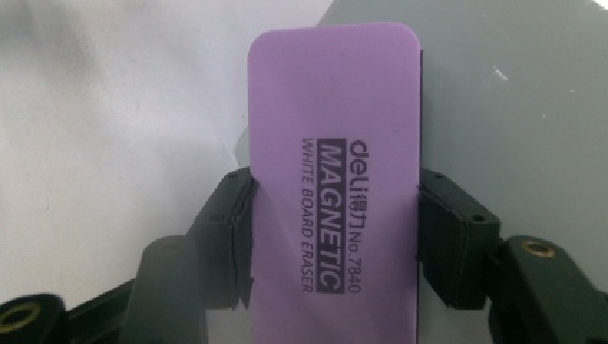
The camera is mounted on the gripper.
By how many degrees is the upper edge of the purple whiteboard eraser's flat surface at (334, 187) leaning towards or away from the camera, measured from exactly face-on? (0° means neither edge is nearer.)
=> 6 deg towards.
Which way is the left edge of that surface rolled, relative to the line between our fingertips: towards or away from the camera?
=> Away.
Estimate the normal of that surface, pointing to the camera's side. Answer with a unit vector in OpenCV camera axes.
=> x=-0.15, y=0.05, z=-0.99
